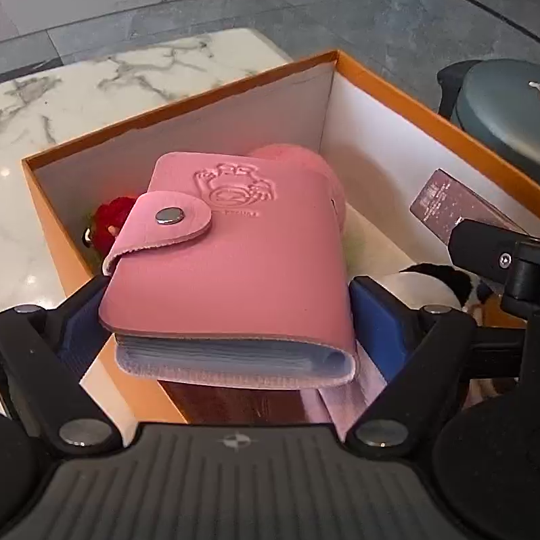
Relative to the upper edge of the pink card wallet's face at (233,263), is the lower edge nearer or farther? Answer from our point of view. nearer
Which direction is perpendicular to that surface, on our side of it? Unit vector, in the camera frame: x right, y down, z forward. [0.07, -0.70, -0.71]
